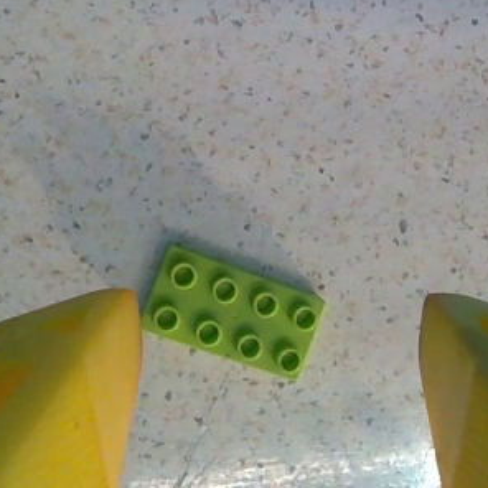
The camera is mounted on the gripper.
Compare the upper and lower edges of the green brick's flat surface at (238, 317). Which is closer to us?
The upper edge
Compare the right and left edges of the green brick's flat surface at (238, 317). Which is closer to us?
The left edge
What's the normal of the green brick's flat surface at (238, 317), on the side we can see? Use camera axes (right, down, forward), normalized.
(0.17, 0.11, -0.98)
